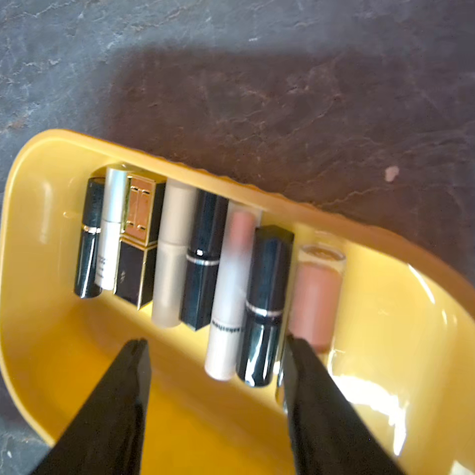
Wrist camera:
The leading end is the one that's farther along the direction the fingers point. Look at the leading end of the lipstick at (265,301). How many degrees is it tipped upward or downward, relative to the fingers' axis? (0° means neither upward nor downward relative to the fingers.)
70 degrees upward.
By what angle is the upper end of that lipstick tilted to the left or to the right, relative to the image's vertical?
8 degrees to the right.
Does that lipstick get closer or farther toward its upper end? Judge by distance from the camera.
Closer.
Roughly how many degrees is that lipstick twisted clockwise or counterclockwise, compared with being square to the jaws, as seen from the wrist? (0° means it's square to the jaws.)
7 degrees clockwise.
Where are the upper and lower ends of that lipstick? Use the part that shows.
(276,226) and (252,386)
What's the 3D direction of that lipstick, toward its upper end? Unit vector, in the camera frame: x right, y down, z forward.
[0.14, -0.95, -0.28]
